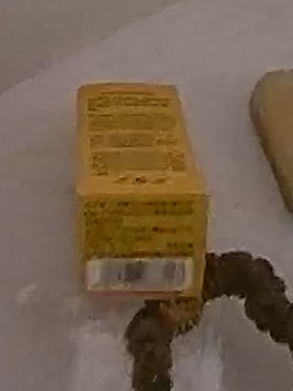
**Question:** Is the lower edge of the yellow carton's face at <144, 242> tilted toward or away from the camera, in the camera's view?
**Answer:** away from the camera

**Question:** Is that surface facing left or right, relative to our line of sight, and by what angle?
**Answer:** left by 3°

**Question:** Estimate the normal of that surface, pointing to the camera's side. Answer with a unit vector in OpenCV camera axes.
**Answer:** (-0.04, 0.47, -0.88)

